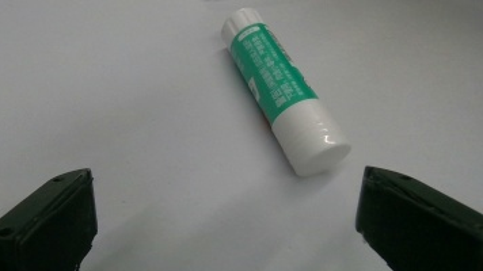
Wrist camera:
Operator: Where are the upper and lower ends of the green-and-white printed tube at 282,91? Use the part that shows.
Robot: 232,14 and 330,167
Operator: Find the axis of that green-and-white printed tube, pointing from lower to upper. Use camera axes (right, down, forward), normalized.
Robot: [-0.40, -0.79, 0.47]
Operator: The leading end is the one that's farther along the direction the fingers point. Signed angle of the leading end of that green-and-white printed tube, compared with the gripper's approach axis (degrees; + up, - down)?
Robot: 44
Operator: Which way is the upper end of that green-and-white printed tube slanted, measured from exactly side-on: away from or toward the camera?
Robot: away
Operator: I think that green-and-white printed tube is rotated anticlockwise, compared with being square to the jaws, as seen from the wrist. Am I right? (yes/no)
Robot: yes
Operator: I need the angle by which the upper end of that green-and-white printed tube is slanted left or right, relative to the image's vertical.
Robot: left by 33°
